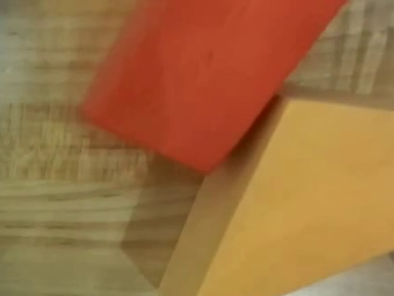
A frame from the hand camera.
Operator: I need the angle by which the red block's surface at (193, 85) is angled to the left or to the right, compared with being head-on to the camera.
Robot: Right by 8 deg.
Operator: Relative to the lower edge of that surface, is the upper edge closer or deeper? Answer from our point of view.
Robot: Closer.
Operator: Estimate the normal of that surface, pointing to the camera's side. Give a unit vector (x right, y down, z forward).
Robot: (0.15, 0.23, -0.96)
